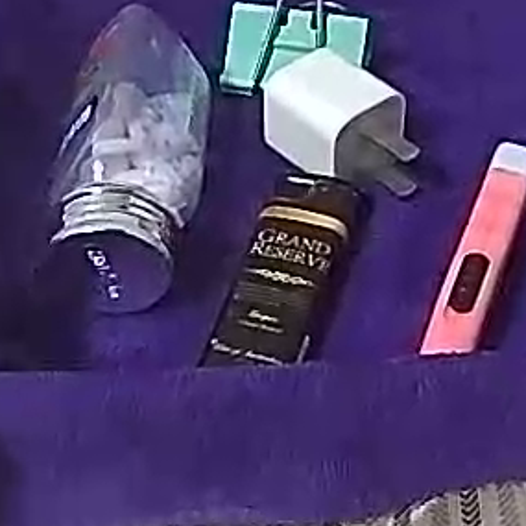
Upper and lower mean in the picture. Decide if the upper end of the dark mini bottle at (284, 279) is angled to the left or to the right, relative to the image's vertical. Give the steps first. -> Ends: upper (326, 178); lower (243, 380)
Result: right
